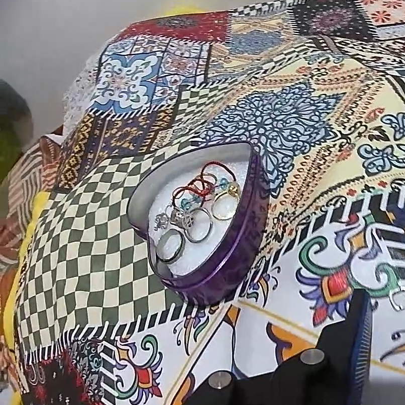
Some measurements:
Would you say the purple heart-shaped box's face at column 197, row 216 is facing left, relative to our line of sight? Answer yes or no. yes
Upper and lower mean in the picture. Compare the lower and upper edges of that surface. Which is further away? upper
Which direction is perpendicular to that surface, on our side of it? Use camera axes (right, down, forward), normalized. [-0.47, -0.57, -0.67]
